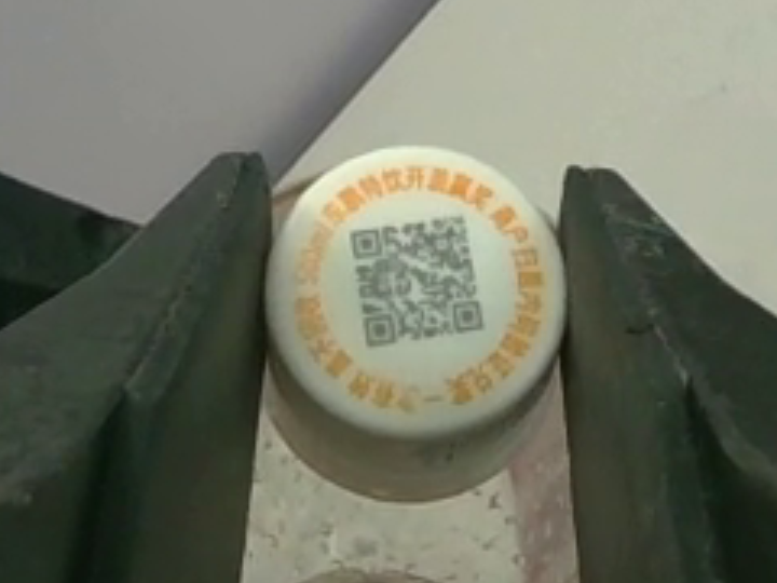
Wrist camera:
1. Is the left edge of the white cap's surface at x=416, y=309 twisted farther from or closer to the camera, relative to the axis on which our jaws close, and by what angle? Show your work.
Normal (right, down, forward): [-0.03, -0.35, -0.94]
Line between the fingertips: [1.00, 0.00, -0.03]
Result: 0 degrees
